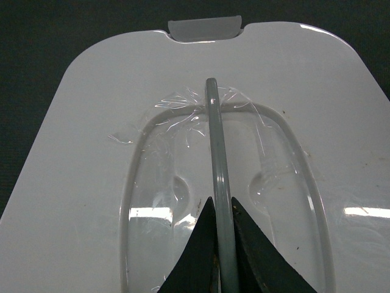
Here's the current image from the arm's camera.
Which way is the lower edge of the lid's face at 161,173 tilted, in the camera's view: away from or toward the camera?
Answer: toward
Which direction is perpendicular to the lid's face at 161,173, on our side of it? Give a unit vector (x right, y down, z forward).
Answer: (-0.11, -0.53, -0.84)
